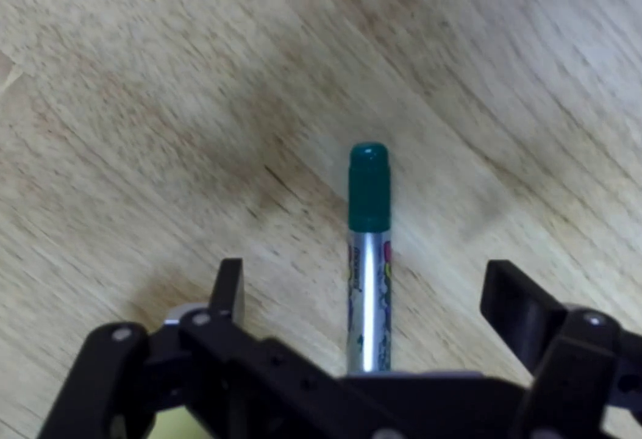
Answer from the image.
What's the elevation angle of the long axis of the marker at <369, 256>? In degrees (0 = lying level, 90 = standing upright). 3°
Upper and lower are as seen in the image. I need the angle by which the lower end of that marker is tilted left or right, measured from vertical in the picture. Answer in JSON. {"direction": "none", "degrees": 0}
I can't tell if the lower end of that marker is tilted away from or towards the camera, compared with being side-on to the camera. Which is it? away
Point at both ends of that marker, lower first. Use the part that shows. <369, 374> and <368, 142>
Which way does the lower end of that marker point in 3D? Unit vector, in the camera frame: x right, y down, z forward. [0.03, 0.97, 0.24]
